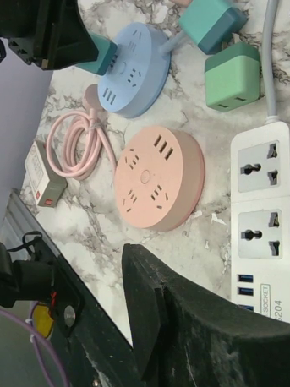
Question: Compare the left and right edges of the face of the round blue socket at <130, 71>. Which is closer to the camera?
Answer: Right

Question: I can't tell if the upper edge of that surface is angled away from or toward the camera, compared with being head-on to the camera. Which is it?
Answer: Away

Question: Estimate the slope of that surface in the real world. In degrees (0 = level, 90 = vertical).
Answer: 1°

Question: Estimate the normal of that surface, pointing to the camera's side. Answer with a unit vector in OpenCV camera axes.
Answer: [-0.77, -0.15, -0.62]

